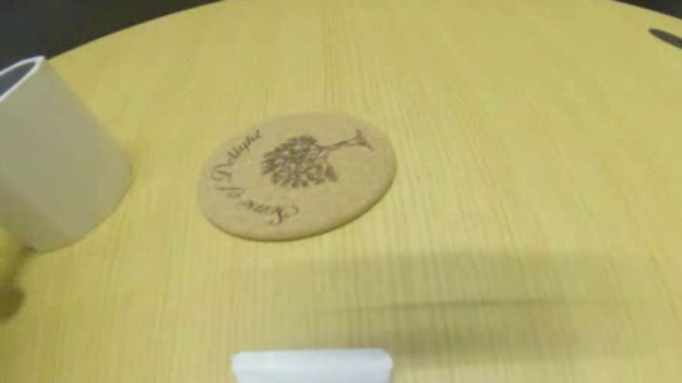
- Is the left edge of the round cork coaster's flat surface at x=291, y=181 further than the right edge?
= yes
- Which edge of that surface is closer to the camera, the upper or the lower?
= lower
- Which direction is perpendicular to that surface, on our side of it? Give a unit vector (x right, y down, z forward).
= [-0.15, -0.68, -0.72]
